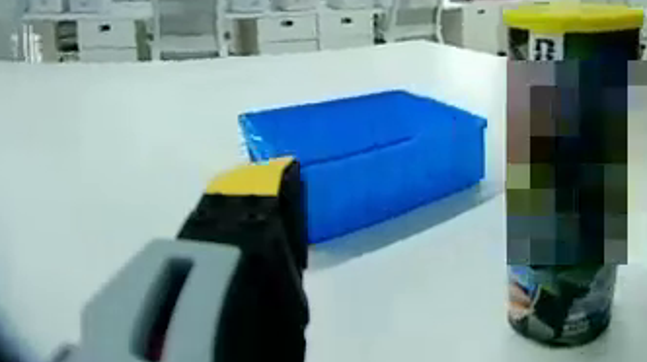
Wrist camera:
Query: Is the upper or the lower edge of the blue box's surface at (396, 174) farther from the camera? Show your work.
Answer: Normal (right, down, forward): [0.39, 0.46, -0.80]
Result: lower
